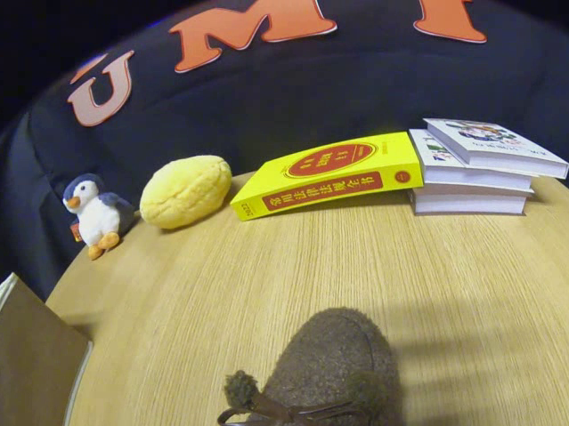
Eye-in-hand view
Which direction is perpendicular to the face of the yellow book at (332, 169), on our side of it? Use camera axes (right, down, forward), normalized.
(-0.42, -0.80, -0.43)
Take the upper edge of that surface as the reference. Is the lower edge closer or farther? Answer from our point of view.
Closer
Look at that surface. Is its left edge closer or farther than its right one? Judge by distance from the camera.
Farther
